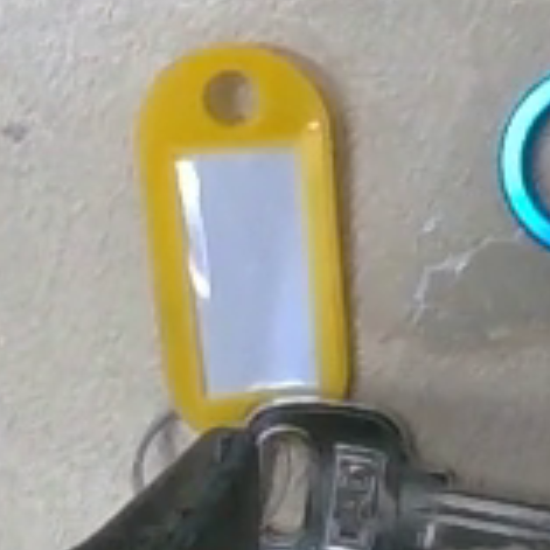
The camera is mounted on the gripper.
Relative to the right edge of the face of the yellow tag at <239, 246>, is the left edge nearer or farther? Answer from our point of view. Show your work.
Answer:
Normal (right, down, forward): (-0.13, 0.29, -0.95)
Result: farther
